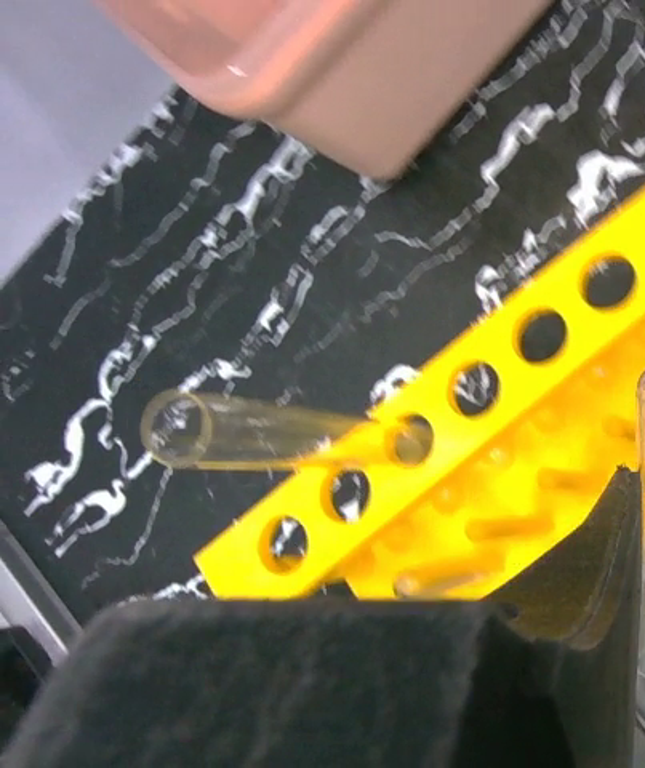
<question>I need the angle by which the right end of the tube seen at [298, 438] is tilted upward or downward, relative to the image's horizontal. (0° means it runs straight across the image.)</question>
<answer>down by 4 deg</answer>
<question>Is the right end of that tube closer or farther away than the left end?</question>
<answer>farther away</answer>
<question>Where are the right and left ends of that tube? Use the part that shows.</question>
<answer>[431, 446] and [140, 428]</answer>
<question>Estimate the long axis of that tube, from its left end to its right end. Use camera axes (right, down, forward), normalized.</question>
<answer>x=0.55, y=0.12, z=0.83</answer>
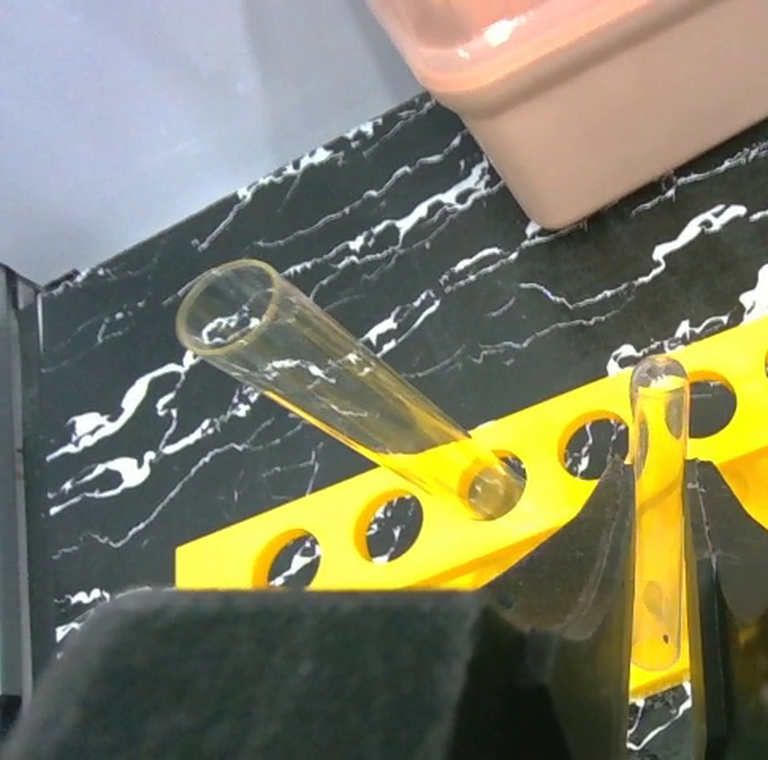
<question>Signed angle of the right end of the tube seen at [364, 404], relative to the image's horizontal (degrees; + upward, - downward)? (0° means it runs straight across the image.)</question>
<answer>-36</answer>
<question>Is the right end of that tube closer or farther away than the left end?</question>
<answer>farther away</answer>
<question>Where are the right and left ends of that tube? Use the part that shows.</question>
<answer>[510, 509] and [195, 281]</answer>
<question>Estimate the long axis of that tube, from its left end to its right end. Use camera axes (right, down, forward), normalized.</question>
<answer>x=0.49, y=0.43, z=0.76</answer>
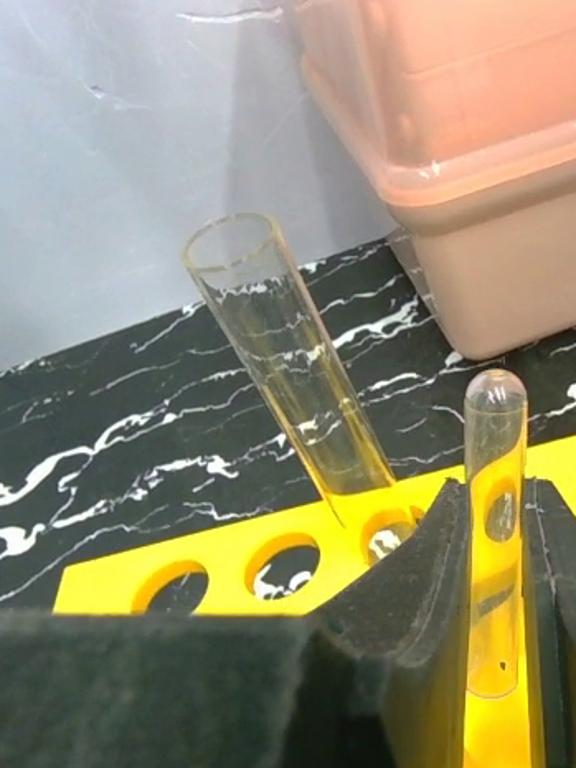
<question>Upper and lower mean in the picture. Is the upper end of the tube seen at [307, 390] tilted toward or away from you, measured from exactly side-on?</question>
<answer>toward</answer>
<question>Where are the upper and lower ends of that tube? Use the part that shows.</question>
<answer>[219, 219] and [390, 551]</answer>
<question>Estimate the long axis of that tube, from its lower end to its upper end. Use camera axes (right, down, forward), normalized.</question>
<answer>x=-0.34, y=-0.66, z=-0.66</answer>
